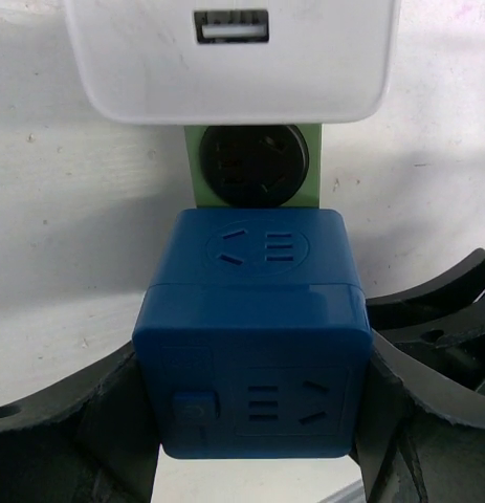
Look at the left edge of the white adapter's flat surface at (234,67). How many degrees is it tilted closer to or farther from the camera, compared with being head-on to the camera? 2 degrees farther
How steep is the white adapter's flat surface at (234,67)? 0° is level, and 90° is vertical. 26 degrees
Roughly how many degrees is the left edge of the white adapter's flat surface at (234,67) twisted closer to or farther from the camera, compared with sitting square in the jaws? 4 degrees closer
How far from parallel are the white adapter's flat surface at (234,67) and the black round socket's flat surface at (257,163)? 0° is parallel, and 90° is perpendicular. 4 degrees
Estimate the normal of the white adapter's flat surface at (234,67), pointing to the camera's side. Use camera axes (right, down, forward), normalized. (-0.01, 0.49, -0.87)
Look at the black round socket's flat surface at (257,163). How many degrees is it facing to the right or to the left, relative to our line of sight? 0 degrees
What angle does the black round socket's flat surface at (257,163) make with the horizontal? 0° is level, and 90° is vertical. 27 degrees
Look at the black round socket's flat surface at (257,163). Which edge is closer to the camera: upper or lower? Upper
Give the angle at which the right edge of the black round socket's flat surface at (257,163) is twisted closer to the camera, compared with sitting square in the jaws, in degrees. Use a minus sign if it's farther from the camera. -3
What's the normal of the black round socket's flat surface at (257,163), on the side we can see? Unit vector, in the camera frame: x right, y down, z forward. (-0.02, 0.55, -0.83)
